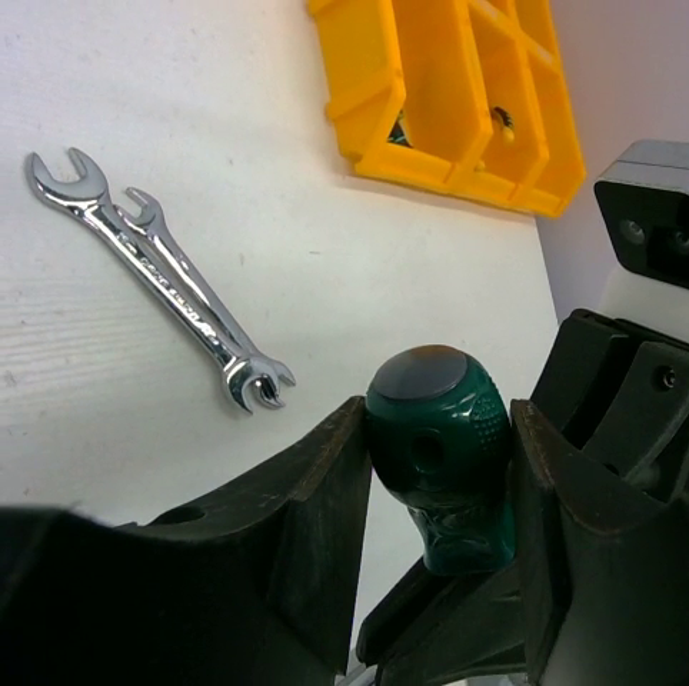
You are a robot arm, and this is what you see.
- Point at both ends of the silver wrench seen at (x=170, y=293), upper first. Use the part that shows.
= (x=39, y=150) and (x=276, y=410)
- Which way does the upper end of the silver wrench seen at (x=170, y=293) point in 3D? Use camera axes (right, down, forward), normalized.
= x=-0.57, y=-0.75, z=-0.33
